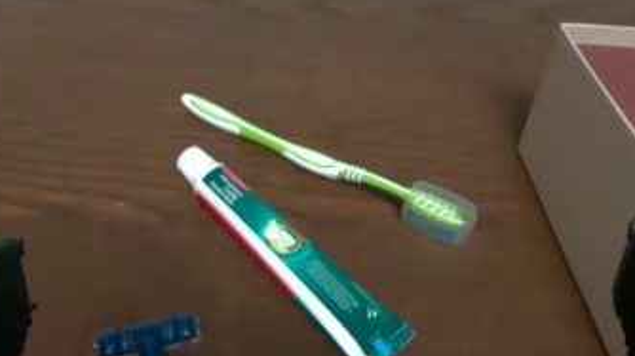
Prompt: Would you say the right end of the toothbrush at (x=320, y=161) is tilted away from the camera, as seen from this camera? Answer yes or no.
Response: No

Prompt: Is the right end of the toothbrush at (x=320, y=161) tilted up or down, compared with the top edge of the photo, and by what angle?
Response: 22° down

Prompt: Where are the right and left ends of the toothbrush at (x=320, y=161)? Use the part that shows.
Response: (x=467, y=221) and (x=178, y=103)

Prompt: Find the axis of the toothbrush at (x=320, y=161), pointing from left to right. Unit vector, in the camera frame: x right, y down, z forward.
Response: (0.87, 0.36, -0.34)

